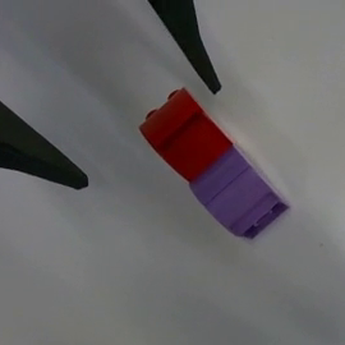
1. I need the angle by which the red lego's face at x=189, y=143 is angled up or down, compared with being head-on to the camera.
0 degrees
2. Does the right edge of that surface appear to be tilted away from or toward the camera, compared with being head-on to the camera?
toward
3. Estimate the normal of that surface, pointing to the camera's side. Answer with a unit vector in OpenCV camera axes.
[-0.18, 0.06, -0.98]
